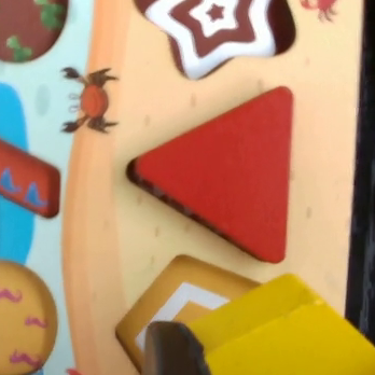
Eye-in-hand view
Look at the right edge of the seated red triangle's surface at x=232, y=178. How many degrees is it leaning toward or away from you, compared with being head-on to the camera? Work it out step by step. Normal (right, down, forward): (0.08, 0.02, -1.00)
Result: away by 8°
